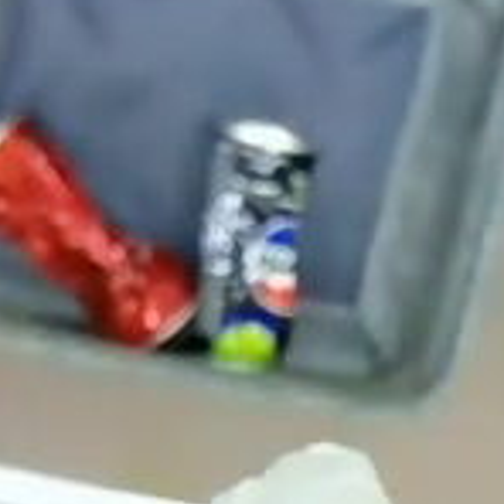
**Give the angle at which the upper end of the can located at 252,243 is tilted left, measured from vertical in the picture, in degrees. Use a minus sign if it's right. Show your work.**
Ends: upper 266,120; lower 239,367
Result: -6

